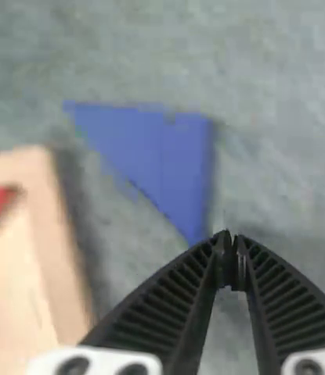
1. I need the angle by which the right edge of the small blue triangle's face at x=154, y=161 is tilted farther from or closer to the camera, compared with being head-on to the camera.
Closer to the camera by 4°.
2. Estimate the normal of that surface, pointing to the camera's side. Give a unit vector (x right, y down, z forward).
x=-0.04, y=-0.03, z=-1.00
